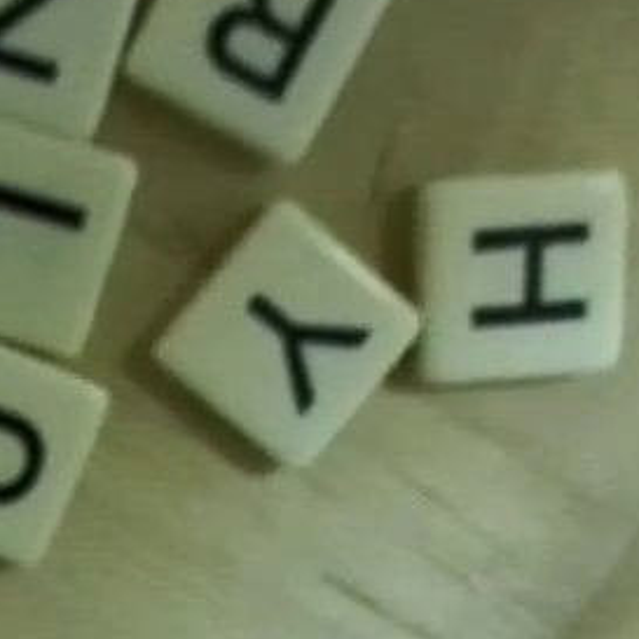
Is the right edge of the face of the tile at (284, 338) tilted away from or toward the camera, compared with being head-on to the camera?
away from the camera

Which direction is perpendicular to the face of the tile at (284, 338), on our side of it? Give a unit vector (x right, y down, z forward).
x=0.32, y=0.02, z=-0.95

